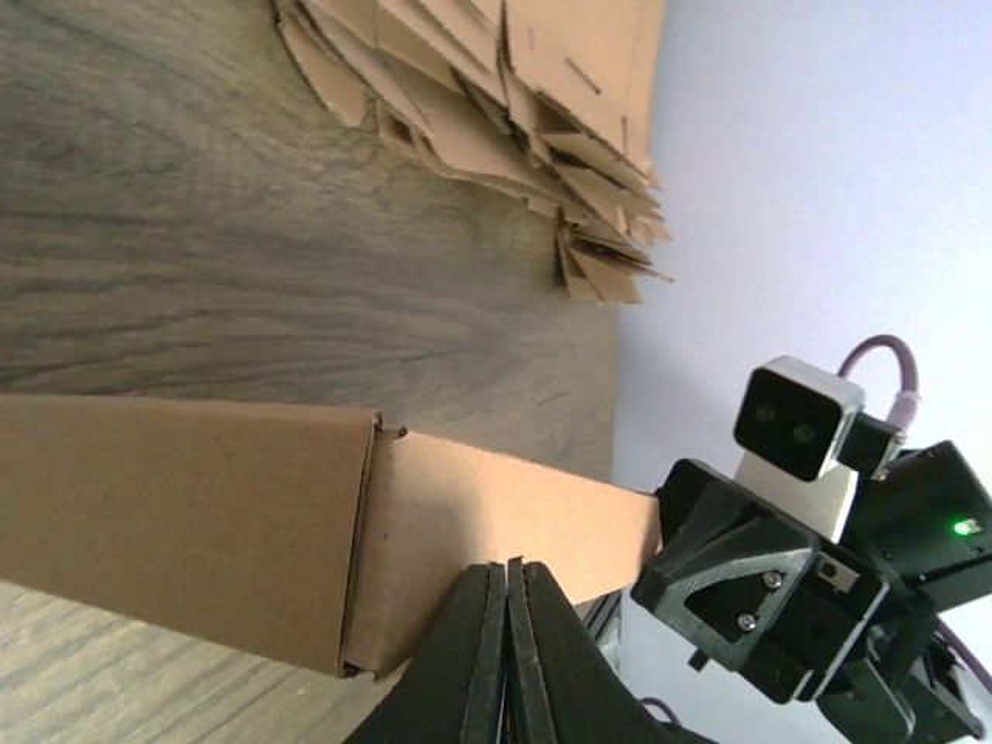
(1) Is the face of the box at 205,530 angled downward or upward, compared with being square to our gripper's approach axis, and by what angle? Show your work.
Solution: Normal (right, down, forward): [-0.41, -0.14, -0.90]
Fingers: [0.01, -0.41, 0.91]
Result: 33° up.
